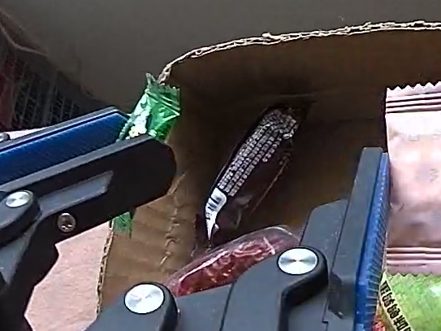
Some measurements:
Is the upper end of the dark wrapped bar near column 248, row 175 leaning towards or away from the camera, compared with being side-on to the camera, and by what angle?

1° towards

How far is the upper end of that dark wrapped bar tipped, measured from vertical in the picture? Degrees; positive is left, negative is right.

-32

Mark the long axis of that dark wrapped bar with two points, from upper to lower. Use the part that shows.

column 293, row 104 and column 204, row 246

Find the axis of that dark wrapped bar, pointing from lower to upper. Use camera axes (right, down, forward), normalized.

[0.55, -0.83, -0.04]

